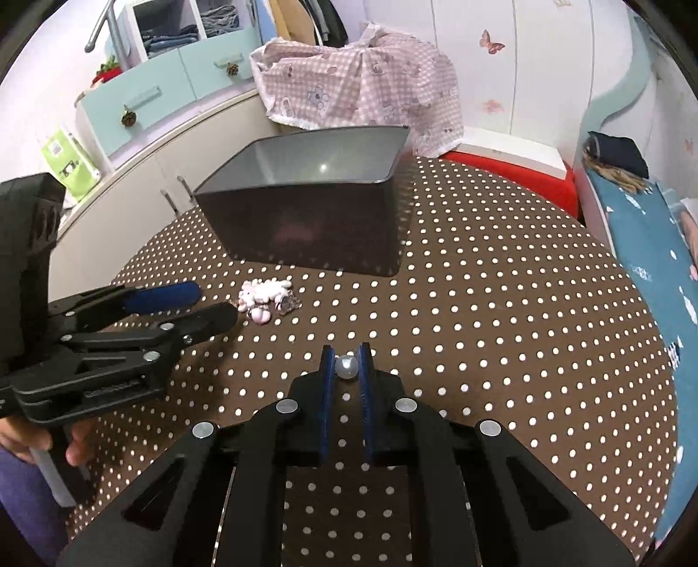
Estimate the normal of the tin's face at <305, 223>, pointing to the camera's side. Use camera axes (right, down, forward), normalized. (-0.29, 0.76, -0.58)
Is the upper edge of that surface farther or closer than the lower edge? closer
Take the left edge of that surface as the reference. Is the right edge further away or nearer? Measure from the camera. nearer
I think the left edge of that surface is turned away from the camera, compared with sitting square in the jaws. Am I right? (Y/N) Y
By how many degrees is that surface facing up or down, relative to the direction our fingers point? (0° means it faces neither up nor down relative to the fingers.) down by 40 degrees
